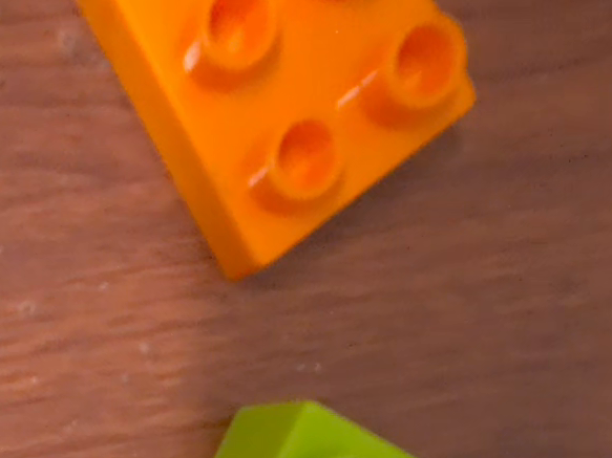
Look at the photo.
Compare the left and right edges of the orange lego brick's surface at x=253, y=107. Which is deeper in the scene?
right

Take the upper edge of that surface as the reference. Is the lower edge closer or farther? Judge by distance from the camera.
closer

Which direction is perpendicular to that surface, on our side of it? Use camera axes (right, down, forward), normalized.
x=0.49, y=-0.23, z=-0.84

